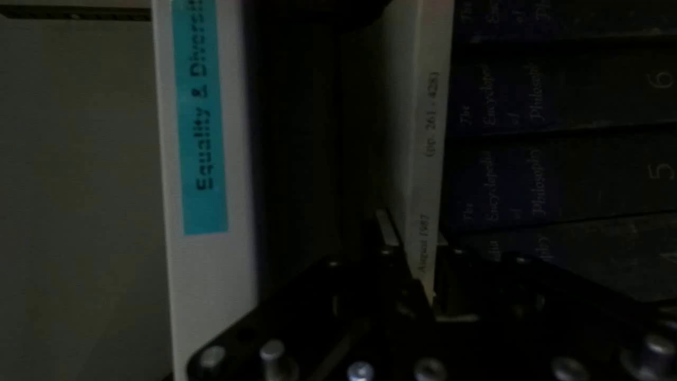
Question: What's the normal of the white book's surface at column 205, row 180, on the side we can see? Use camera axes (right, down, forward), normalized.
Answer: (0.24, 0.02, -0.97)

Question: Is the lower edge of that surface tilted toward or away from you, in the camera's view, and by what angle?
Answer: 0°

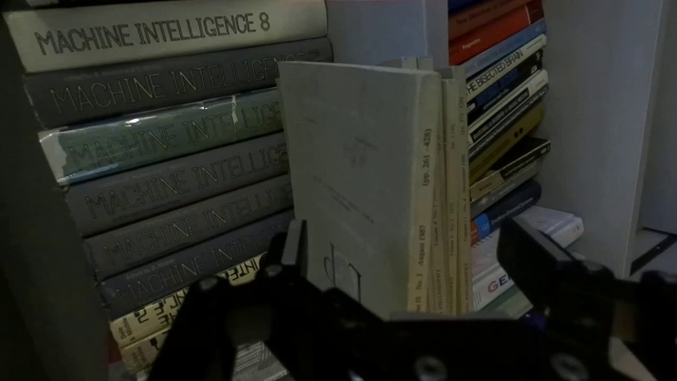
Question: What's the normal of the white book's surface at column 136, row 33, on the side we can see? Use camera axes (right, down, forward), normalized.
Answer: (0.52, 0.22, -0.82)

